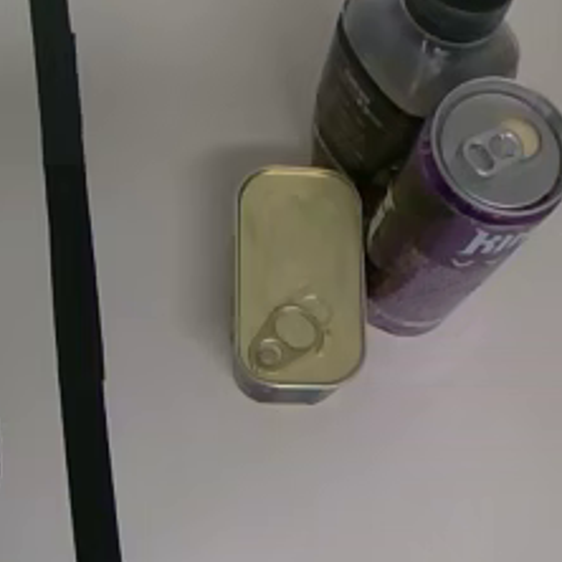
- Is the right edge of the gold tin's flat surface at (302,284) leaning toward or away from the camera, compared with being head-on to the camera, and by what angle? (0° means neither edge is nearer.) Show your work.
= Normal (right, down, forward): x=0.11, y=-0.29, z=-0.95
Result: Away by 8°
